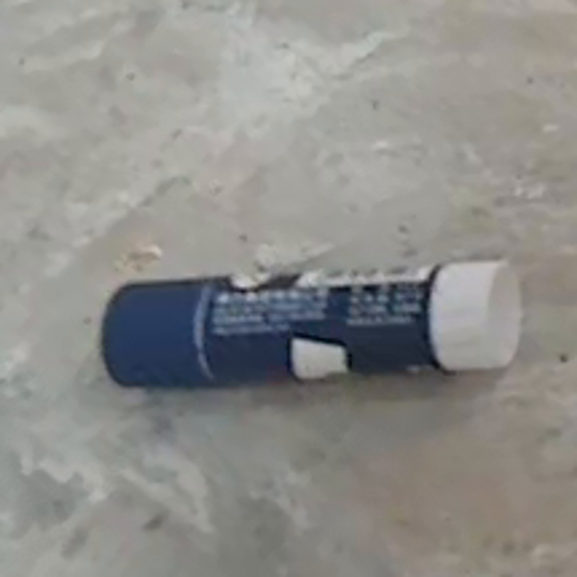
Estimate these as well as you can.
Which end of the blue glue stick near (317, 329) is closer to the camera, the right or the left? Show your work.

Ends: right (519, 320); left (97, 338)
Axis, left to right (right, down, forward): [0.91, -0.01, -0.42]
Result: the right end

